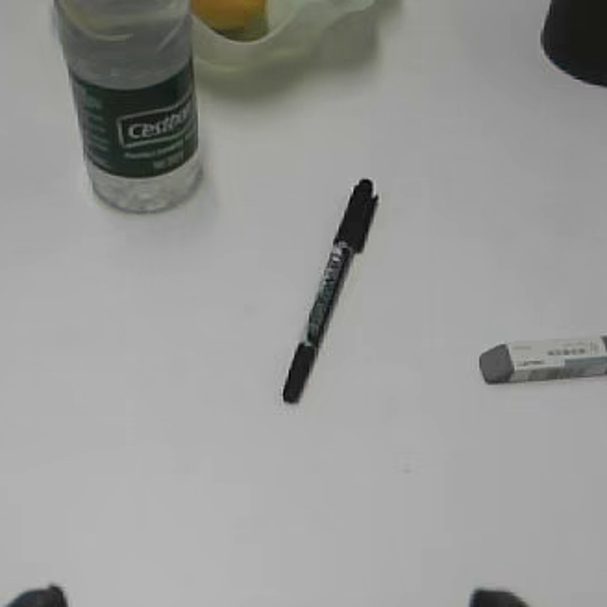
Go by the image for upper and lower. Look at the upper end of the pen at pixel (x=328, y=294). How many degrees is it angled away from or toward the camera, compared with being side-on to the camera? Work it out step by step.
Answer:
Ends: upper (x=371, y=181); lower (x=287, y=402)
Axis, lower to upper (right, down, forward): (0.29, -0.73, 0.62)
Result: 40° away from the camera
